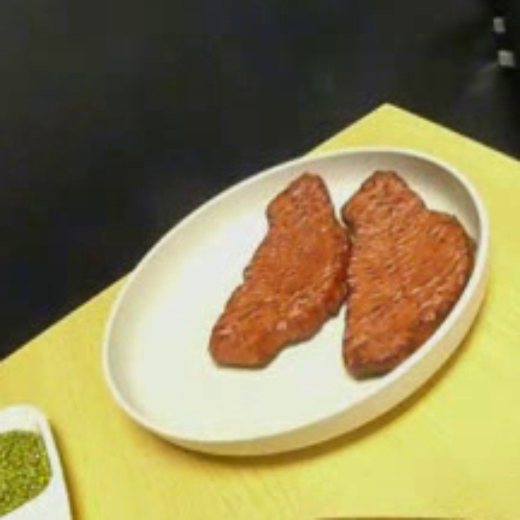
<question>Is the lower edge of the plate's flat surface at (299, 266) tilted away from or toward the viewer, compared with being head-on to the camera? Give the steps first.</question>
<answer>Normal (right, down, forward): [-0.54, -0.64, -0.55]
Result: toward the viewer</answer>
